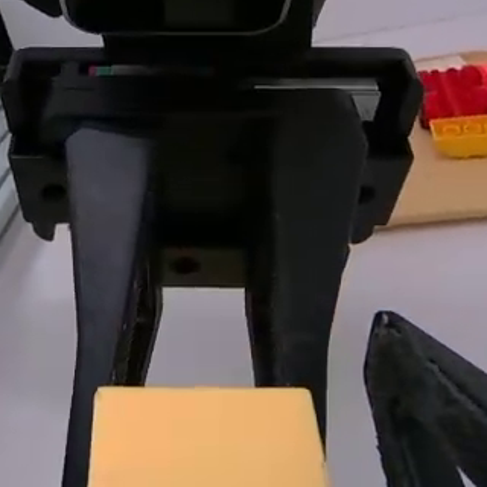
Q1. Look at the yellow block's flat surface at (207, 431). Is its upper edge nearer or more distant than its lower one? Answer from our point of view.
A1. More distant

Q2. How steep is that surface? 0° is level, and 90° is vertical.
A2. 21 degrees

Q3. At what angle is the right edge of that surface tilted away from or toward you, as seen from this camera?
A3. 5 degrees away

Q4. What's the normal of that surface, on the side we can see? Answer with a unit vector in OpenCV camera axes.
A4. [0.12, -0.59, -0.80]

